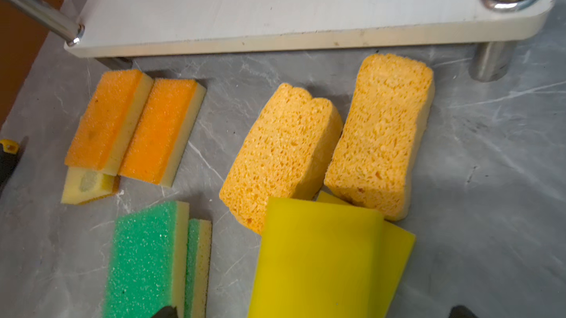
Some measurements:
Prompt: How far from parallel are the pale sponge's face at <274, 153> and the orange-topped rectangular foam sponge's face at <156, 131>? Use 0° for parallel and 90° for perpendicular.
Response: 3 degrees

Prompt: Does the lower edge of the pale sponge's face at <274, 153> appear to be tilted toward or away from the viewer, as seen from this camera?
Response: Toward

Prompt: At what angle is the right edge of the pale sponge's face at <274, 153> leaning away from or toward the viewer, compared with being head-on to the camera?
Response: Toward by 33 degrees

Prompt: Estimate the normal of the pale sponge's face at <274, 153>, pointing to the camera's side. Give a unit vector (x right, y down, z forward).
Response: x=-0.48, y=-0.34, z=-0.81

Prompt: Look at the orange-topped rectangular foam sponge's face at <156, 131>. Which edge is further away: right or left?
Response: Left

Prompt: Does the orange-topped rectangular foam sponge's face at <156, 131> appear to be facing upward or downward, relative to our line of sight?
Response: Up

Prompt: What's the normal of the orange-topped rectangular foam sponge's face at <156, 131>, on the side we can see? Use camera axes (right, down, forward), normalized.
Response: x=-0.44, y=-0.33, z=-0.84

